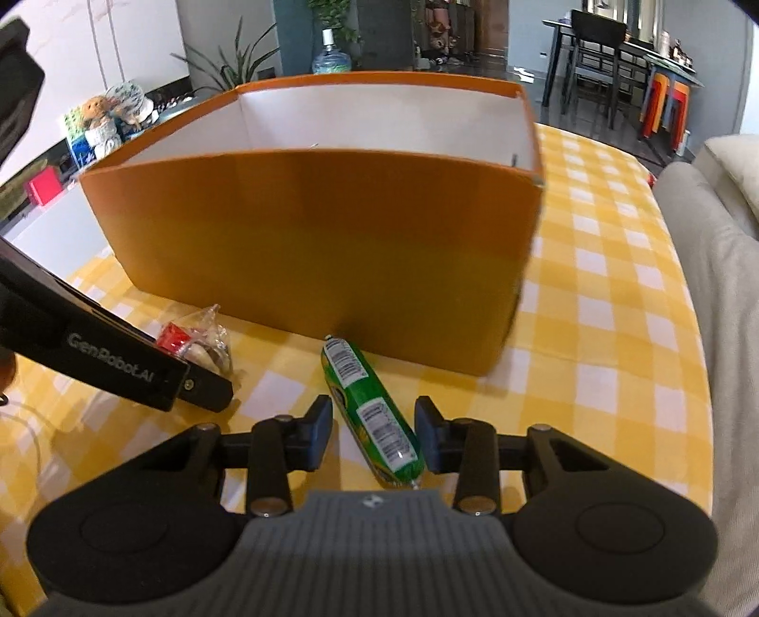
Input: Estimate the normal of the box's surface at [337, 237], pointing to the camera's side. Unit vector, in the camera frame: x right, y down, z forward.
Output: (-0.31, 0.68, -0.66)
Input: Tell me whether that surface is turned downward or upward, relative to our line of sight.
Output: downward
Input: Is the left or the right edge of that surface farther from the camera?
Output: the left edge
